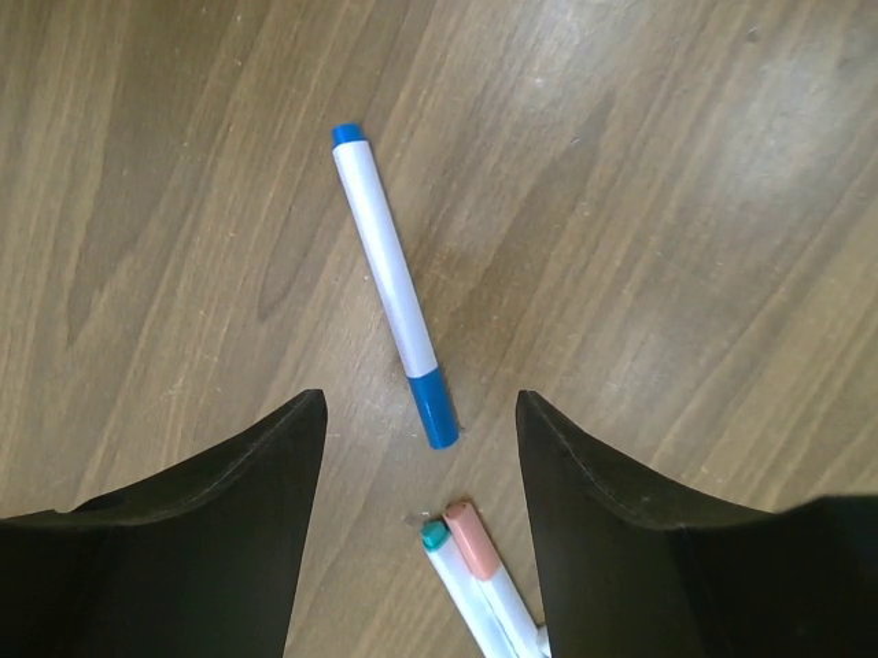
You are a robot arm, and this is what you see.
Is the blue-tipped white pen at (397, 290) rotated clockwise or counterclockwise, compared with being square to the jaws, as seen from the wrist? Counterclockwise
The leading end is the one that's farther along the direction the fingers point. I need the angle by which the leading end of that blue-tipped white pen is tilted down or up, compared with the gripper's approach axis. 49° up
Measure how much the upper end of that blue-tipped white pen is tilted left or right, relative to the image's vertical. 18° left
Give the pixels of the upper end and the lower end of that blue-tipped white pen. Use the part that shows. (343, 124) and (447, 446)
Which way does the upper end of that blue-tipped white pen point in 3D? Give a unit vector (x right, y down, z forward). (-0.30, -0.95, -0.13)
